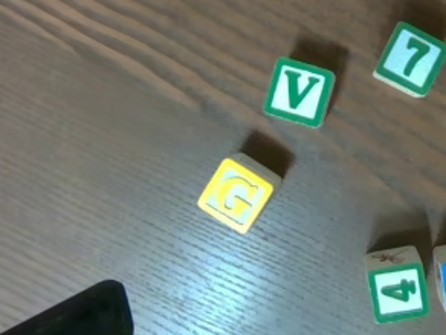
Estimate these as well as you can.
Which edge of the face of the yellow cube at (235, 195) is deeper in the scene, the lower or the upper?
the lower edge
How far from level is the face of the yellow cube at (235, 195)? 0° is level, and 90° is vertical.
1°
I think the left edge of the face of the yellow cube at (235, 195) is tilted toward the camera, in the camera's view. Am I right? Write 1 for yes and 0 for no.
0
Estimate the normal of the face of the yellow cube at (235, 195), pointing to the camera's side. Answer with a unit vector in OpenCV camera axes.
[-0.24, 0.12, -0.96]
